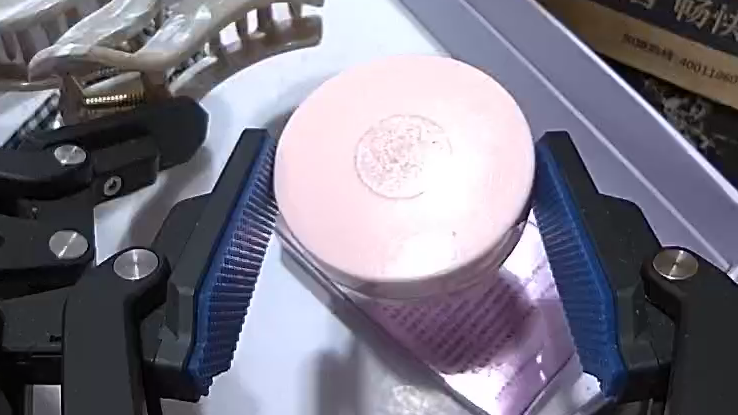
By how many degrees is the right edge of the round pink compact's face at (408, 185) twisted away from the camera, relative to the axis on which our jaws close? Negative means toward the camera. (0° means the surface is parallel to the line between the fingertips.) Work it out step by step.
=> Normal (right, down, forward): (-0.14, -0.37, -0.92)
Line between the fingertips: (1.00, 0.01, -0.06)
Result: -6
